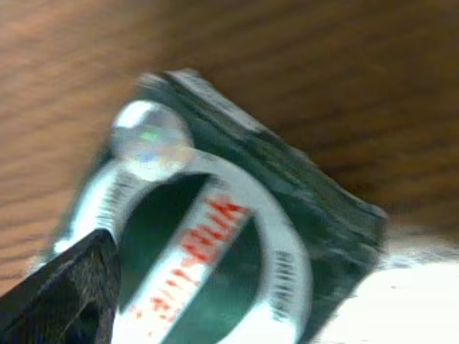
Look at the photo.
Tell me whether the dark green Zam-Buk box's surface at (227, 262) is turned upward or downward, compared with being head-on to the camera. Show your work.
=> Normal (right, down, forward): [-0.36, 0.24, -0.90]
Result: Down.
